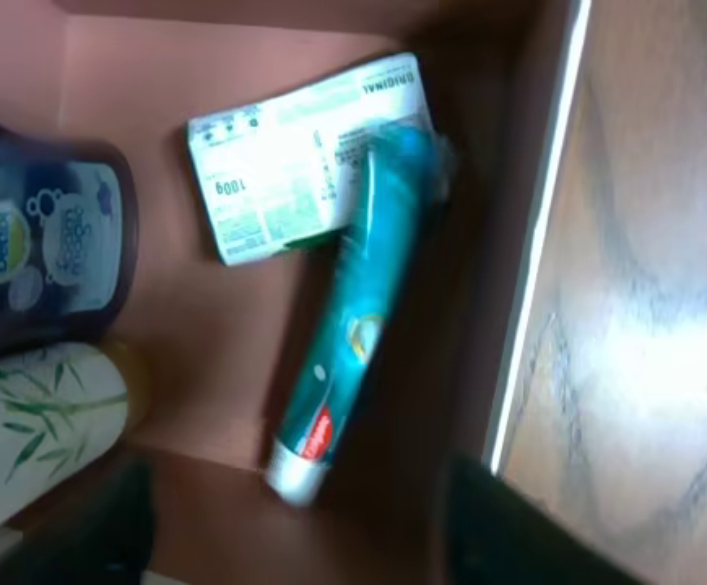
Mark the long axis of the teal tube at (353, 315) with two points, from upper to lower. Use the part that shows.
(417, 128) and (289, 502)

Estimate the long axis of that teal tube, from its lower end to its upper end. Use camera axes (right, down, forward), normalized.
x=0.32, y=-0.93, z=-0.16

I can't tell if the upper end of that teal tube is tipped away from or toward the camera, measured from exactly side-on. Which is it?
Toward.

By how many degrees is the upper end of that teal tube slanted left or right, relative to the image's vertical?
Right by 19 degrees.

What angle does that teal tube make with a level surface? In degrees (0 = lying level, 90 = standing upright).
3 degrees.

